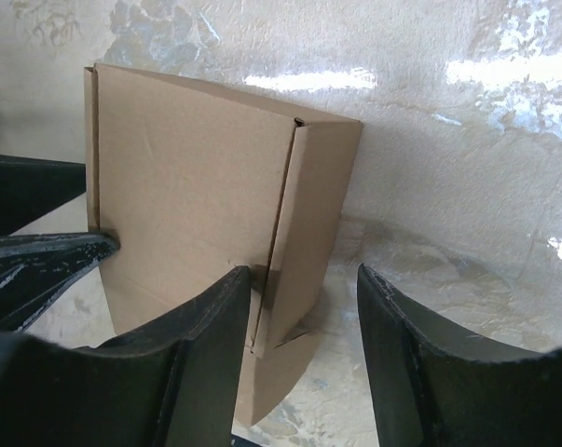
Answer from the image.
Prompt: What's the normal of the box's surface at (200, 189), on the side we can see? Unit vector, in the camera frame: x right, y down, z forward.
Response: x=-0.51, y=0.26, z=-0.82

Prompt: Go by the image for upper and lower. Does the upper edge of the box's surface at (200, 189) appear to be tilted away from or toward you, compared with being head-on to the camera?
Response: Toward

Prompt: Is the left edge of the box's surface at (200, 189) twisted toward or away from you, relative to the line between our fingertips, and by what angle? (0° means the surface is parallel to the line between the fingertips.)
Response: 27 degrees away

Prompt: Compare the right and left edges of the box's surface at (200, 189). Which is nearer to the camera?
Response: Right

